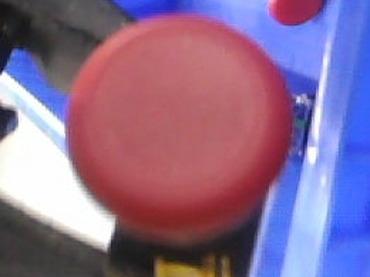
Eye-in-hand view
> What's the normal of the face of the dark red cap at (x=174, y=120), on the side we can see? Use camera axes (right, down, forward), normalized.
x=-0.12, y=-0.25, z=-0.96
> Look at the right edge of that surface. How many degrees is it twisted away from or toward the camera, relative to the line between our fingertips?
7 deg toward
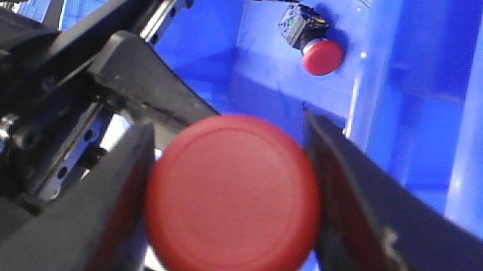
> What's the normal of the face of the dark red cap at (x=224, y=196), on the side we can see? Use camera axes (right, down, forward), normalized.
x=0.02, y=-0.28, z=-0.96
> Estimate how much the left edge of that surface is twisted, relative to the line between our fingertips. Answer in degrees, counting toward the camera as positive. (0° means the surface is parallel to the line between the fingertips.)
0
